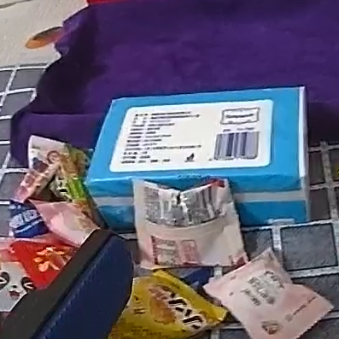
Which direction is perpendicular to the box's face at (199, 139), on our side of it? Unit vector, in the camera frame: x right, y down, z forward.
[-0.27, -0.63, -0.73]

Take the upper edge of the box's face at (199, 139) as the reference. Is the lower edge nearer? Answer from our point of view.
yes

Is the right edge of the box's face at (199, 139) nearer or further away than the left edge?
nearer

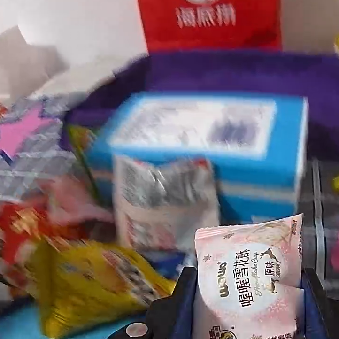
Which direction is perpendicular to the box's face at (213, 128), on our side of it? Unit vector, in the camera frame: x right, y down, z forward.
[-0.24, -0.72, -0.65]

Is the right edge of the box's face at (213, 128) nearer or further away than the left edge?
nearer

